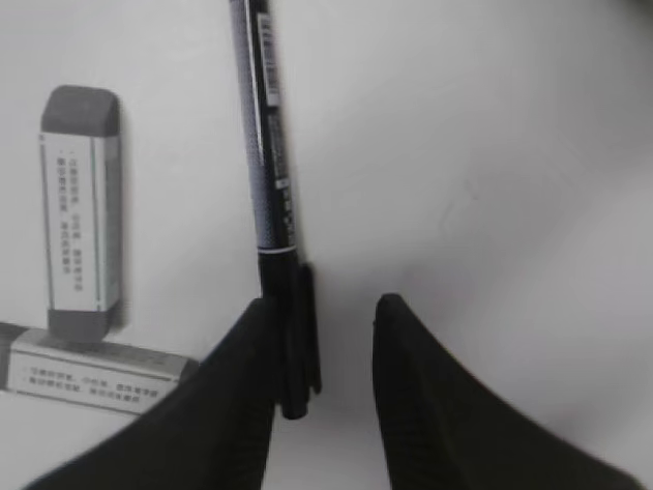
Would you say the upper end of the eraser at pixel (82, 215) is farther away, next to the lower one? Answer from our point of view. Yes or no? no
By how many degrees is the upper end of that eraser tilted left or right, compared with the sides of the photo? left by 2 degrees
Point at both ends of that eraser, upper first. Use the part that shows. (78, 86) and (85, 342)
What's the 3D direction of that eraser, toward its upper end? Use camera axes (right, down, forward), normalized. (0.07, -0.97, -0.24)
